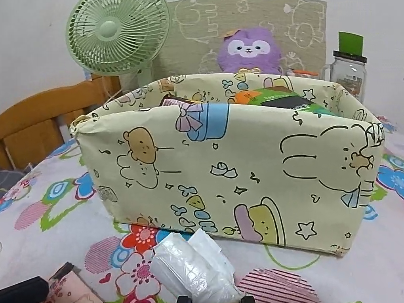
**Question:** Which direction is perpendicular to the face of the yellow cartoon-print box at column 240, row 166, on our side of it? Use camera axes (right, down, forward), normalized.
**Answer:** (-0.29, 0.44, -0.85)

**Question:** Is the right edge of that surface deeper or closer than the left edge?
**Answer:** closer

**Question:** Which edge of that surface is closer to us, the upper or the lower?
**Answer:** the upper edge

